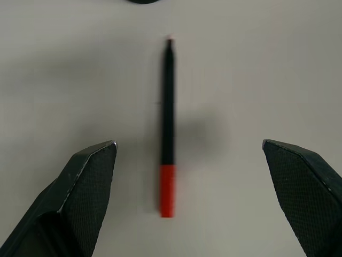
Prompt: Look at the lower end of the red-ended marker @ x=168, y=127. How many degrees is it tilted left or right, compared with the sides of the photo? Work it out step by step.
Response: Ends: lower x=167, y=217; upper x=168, y=37
Result: 0°.

